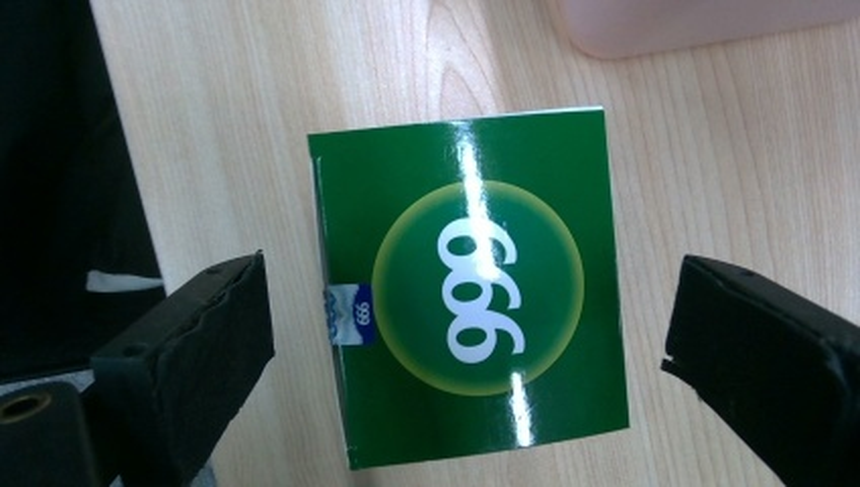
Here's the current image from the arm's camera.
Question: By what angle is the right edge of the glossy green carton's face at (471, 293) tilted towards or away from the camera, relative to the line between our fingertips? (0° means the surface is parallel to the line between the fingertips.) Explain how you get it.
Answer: Normal (right, down, forward): x=0.07, y=0.04, z=-1.00
Line between the fingertips: x=1.00, y=0.01, z=0.01
Result: Away from the camera by 4 deg

